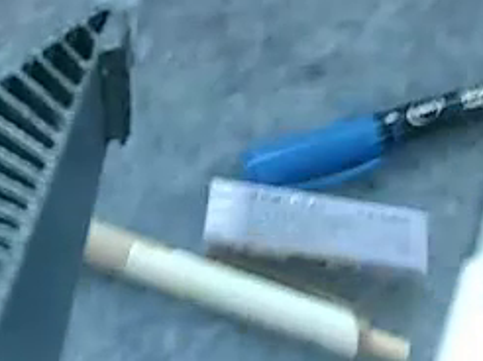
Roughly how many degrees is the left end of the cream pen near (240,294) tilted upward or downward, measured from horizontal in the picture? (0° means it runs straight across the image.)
up by 18°
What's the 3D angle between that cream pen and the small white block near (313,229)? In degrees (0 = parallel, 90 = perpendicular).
9°
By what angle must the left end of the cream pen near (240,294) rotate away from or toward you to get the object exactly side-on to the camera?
turn it toward me by 1°
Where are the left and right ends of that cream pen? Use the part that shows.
(86,243) and (407,349)
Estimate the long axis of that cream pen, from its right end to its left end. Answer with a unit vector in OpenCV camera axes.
[-0.96, -0.26, 0.04]
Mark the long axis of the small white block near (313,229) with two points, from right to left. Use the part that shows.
(428,246) and (204,213)
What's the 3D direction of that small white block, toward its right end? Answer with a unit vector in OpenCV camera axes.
[0.99, 0.12, -0.03]
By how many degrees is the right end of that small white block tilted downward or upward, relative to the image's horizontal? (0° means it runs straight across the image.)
down by 9°
